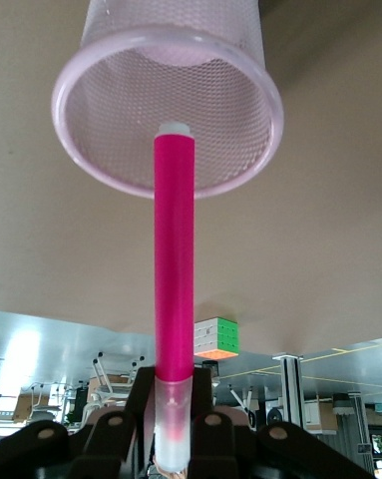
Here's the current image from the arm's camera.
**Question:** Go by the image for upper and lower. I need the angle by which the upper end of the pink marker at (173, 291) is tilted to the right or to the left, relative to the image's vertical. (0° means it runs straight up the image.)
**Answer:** 0°

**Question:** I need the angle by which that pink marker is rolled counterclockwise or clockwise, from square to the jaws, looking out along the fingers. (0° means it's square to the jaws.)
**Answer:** clockwise by 2°

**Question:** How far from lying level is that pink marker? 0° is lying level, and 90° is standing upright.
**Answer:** 56°

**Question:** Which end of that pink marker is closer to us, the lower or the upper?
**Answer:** the upper end

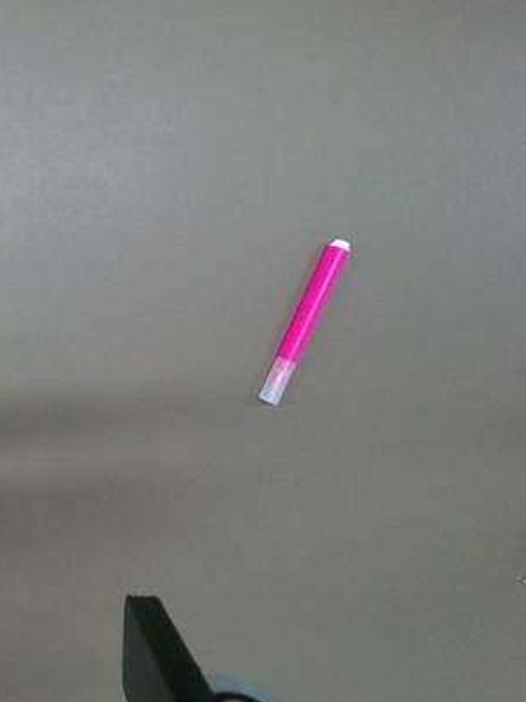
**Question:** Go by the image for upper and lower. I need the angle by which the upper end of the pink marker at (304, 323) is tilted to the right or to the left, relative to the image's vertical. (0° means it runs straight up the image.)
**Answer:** to the right by 25°

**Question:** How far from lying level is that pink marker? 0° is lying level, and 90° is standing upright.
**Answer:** 2°

